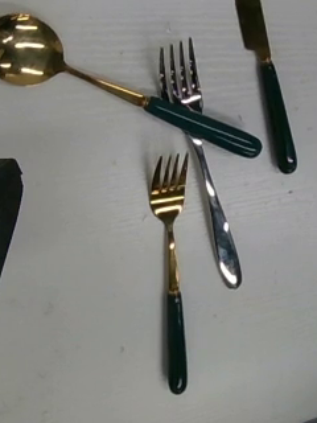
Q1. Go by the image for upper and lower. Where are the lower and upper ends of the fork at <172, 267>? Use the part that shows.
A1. <178, 393> and <166, 155>

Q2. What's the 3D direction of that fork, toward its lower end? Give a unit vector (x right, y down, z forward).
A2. (0.06, 0.92, 0.39)

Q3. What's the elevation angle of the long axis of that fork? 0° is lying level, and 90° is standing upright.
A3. 2°

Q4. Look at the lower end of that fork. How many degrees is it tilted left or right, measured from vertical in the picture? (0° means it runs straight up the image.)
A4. right by 3°

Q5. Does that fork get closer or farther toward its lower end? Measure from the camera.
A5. farther

